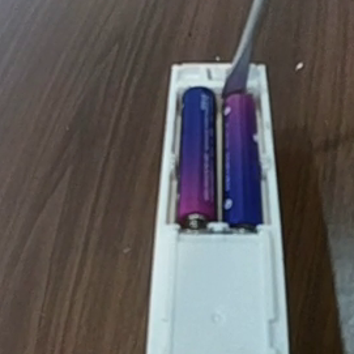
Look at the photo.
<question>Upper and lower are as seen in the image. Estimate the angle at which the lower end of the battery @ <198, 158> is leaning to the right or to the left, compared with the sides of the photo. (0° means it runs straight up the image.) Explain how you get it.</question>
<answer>Ends: lower <197, 229>; upper <198, 86>
Result: 0°.</answer>
